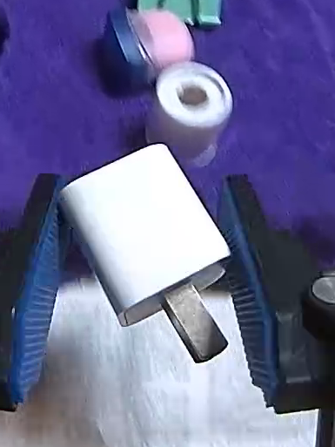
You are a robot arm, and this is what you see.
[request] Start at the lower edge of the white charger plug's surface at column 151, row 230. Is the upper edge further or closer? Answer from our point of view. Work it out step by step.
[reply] Normal (right, down, forward): x=0.00, y=-0.32, z=-0.95
Result: further
